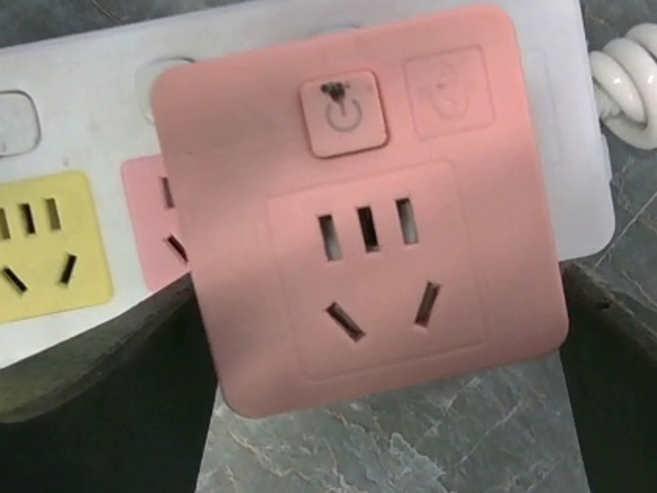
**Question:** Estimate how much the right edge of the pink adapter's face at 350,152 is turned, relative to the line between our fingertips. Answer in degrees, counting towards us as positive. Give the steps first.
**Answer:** Normal (right, down, forward): (-0.03, 0.14, -0.99)
Line between the fingertips: (0.99, 0.00, -0.10)
Result: -4

